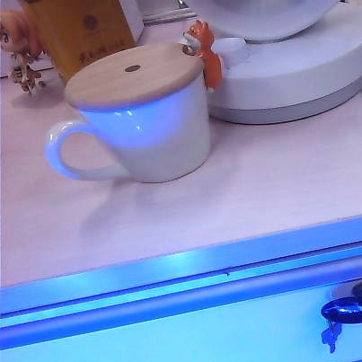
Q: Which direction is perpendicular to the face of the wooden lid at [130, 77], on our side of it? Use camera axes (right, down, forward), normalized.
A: [-0.30, -0.77, -0.57]
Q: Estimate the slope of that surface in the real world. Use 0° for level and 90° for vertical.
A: 1°
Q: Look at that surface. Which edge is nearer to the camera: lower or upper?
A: the lower edge
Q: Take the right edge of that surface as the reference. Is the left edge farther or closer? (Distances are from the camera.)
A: farther
